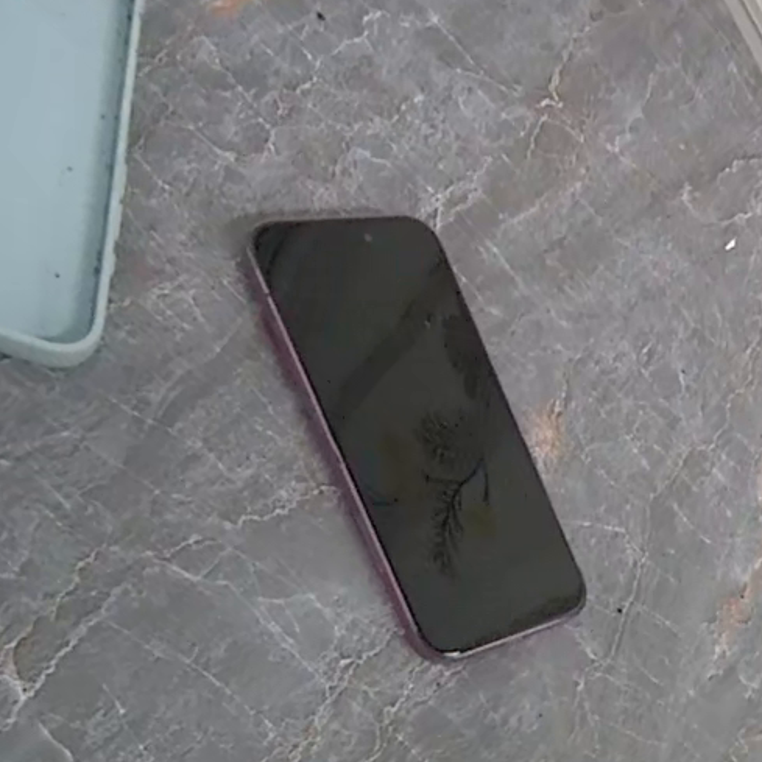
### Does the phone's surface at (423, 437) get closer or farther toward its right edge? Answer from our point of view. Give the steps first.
Normal (right, down, forward): (0.34, -0.46, -0.82)
Result: Farther

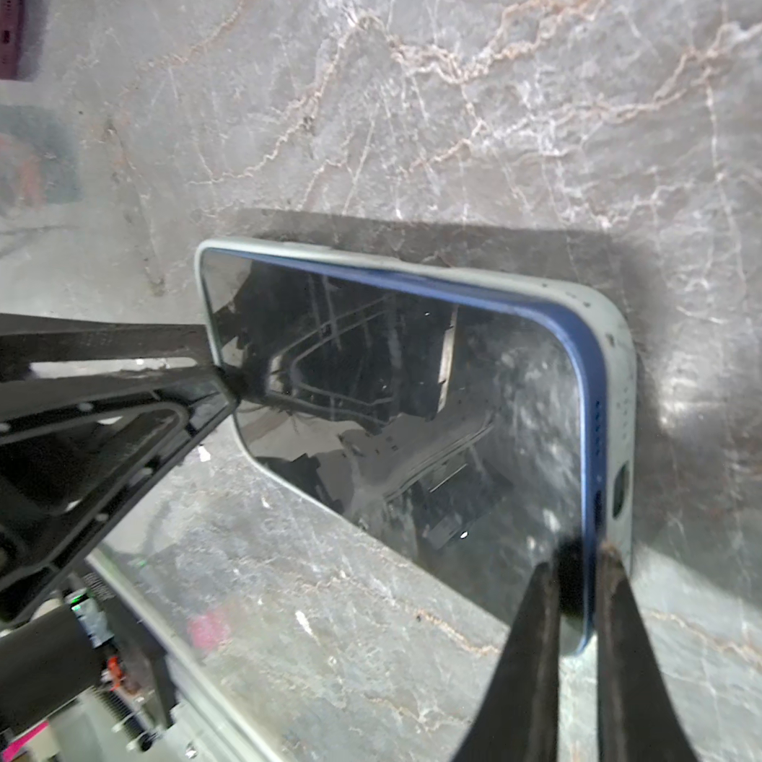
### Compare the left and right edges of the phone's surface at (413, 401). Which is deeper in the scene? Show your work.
Normal (right, down, forward): (-0.79, 0.31, -0.53)
Result: Left

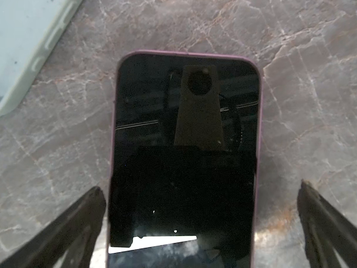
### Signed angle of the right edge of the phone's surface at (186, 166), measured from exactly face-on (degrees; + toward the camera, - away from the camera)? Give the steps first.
Normal (right, down, forward): (-0.07, 0.23, -0.97)
Result: 2

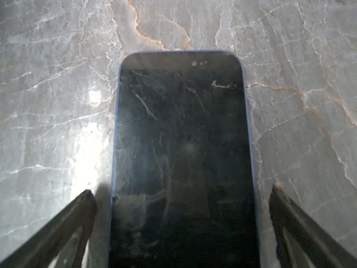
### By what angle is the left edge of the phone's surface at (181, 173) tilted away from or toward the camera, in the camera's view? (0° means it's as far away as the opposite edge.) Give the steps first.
Normal (right, down, forward): (0.01, -0.06, -1.00)
Result: Toward by 2 degrees

